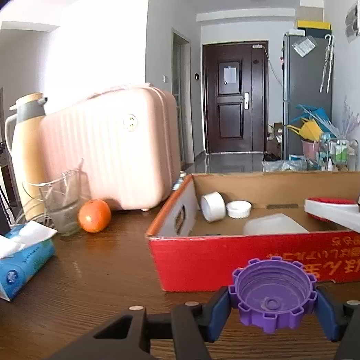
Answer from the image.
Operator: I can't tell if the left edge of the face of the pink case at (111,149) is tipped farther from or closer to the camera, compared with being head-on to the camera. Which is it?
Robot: farther
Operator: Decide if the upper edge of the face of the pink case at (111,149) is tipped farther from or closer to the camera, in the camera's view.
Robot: closer
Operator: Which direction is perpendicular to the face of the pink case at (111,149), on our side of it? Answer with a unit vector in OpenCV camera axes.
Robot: (-0.26, 0.31, -0.92)
